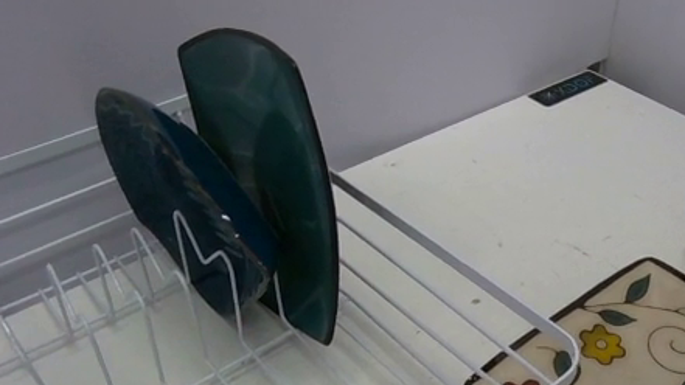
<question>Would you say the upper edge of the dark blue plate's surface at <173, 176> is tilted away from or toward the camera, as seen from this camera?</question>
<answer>toward</answer>
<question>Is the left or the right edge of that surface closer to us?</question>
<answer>right</answer>
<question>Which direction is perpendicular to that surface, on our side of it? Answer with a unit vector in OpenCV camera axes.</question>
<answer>[-0.79, 0.39, -0.47]</answer>
